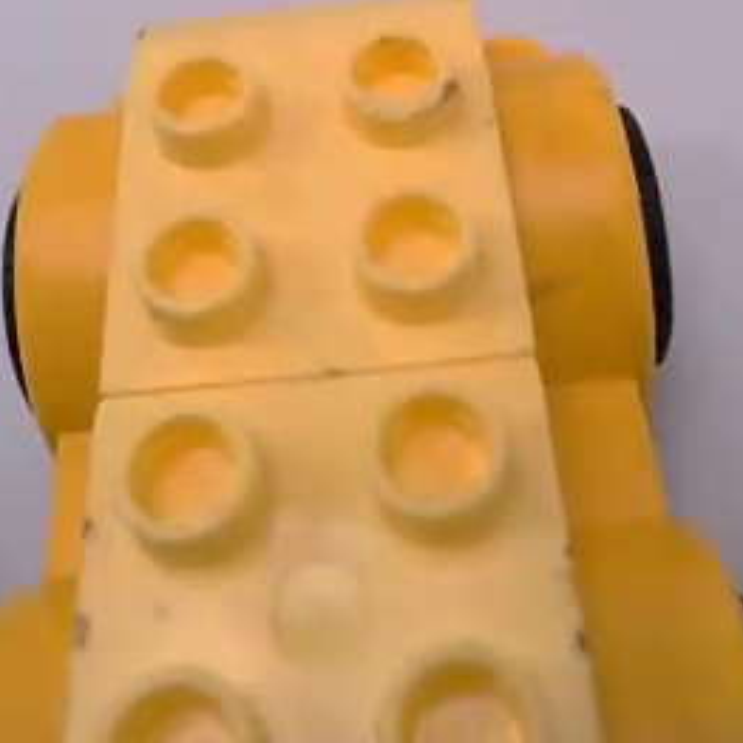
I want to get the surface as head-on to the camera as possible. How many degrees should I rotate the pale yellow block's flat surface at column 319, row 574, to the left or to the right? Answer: Turn it 10 degrees right.
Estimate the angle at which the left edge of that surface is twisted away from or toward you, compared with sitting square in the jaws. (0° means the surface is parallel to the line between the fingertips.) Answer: 7 degrees away.
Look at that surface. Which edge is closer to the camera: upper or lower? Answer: Lower.
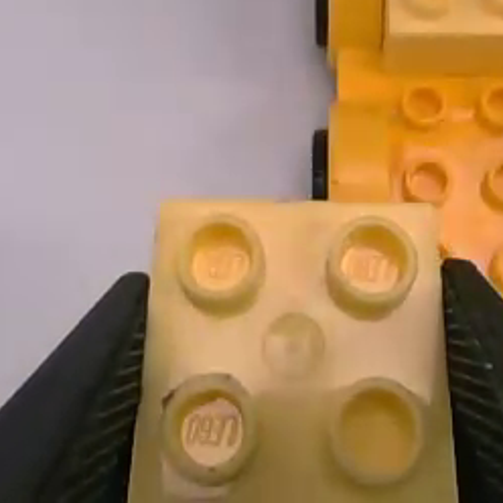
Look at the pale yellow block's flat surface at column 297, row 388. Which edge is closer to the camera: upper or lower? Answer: Lower.
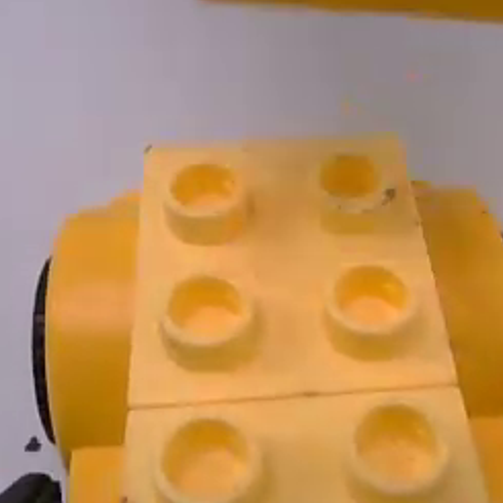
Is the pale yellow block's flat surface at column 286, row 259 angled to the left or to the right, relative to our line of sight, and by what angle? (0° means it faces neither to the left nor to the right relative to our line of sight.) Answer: 2 degrees left.
